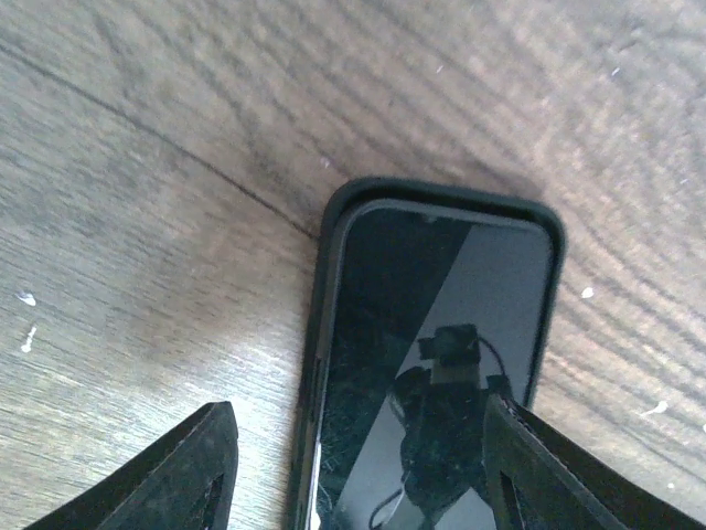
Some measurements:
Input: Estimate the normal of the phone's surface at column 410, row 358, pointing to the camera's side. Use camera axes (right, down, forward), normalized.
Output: [0.22, 0.21, -0.95]
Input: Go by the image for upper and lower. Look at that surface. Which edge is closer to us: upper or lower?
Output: upper
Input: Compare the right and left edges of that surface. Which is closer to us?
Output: left
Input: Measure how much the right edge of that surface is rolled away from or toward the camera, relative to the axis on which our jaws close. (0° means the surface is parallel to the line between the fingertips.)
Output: away by 14°
